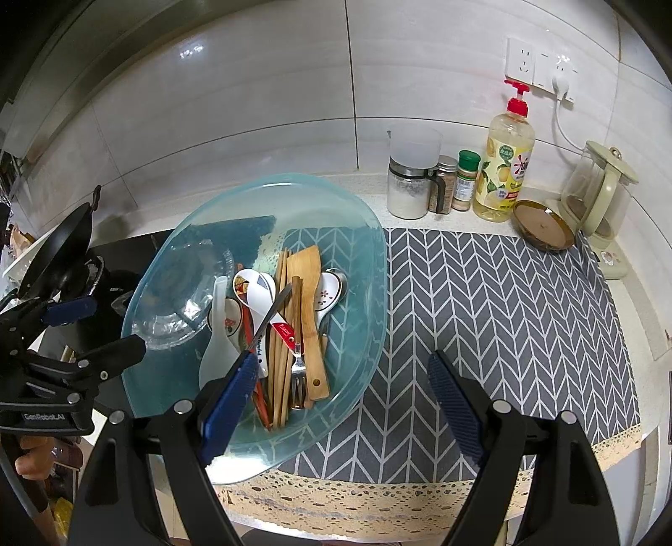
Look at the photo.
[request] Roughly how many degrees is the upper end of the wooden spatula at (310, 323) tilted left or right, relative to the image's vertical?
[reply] 5 degrees left
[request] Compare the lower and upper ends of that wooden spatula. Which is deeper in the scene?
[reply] the upper end
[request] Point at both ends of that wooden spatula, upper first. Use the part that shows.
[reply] (304, 246) and (318, 400)
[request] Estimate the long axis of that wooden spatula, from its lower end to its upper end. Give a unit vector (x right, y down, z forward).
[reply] [-0.13, -0.78, 0.61]
